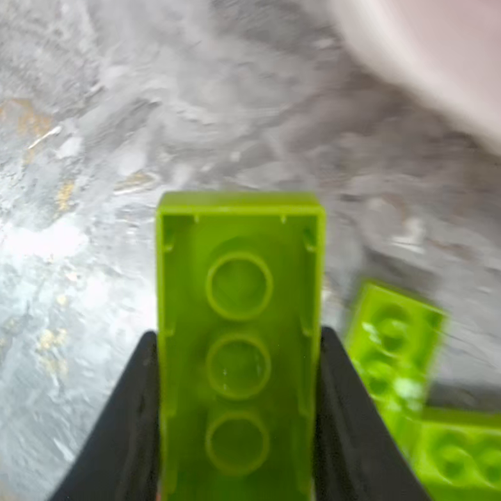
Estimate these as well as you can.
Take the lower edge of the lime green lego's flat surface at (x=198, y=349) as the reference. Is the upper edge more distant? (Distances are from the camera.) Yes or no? No.
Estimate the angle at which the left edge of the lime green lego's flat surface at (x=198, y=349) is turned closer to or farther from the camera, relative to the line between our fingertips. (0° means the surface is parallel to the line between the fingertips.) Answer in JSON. {"direction": "closer", "degrees": 4}
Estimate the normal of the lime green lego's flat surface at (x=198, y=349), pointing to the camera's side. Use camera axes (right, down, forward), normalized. (0.09, 0.32, -0.94)
